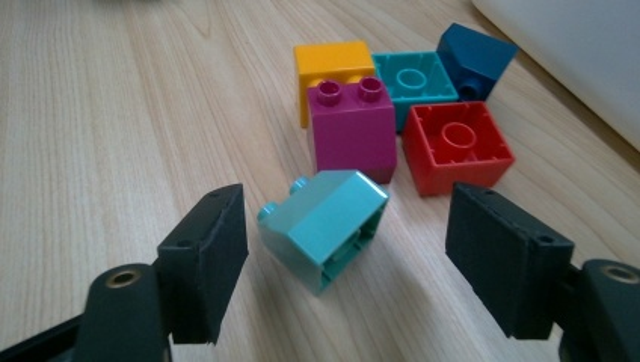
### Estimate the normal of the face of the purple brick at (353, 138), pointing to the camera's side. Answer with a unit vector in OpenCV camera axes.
(0.13, 0.21, -0.97)

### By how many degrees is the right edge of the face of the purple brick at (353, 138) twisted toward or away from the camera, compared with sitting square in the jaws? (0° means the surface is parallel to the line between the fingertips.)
away by 7 degrees

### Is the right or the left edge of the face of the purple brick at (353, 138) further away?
right

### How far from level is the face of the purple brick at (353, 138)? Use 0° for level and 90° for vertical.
46 degrees

